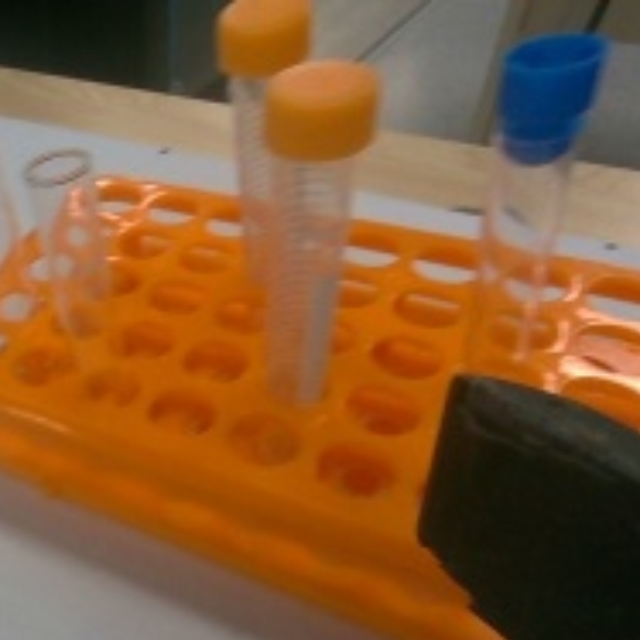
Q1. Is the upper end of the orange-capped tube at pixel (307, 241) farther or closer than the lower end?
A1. closer

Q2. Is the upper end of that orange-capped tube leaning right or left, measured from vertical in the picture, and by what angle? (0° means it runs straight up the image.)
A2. right by 6 degrees

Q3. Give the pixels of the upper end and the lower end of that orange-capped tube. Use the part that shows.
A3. (325, 62) and (291, 405)

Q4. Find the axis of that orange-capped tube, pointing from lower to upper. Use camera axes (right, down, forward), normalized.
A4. x=0.07, y=-0.72, z=-0.69

